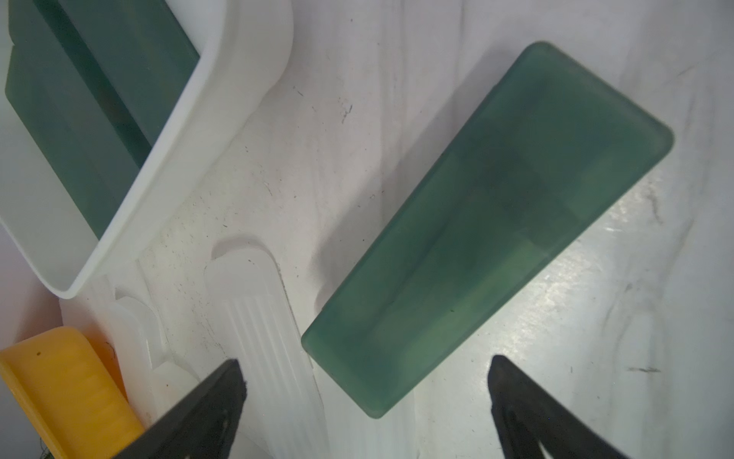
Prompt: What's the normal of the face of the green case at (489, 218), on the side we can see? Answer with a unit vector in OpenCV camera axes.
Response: [-0.29, 0.21, -0.93]

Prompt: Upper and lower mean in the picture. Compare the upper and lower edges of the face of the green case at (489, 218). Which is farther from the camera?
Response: Lower

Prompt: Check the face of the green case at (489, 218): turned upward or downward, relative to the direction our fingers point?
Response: Up

